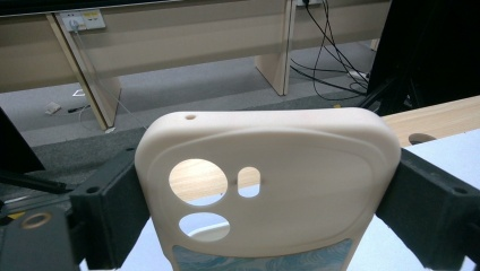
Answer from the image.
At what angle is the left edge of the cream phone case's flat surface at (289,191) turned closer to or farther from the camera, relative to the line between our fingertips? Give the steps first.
Normal (right, down, forward): (0.01, 0.43, -0.90)
Line between the fingertips: (1.00, 0.00, 0.00)
Result: Closer by 1 deg
